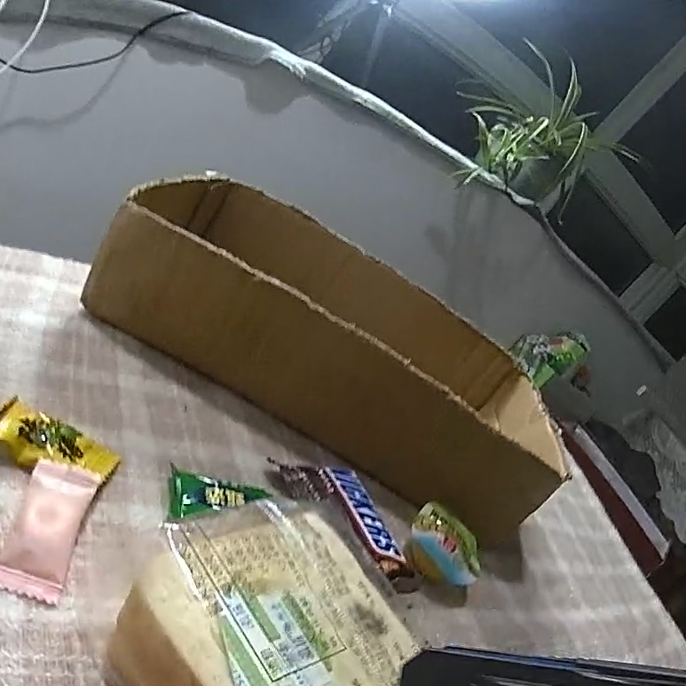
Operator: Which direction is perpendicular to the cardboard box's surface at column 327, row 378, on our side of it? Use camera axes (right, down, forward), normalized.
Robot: x=-0.21, y=0.44, z=-0.87
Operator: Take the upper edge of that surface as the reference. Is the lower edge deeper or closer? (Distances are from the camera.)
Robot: Deeper.
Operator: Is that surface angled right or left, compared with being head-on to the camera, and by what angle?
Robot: Left by 15°.
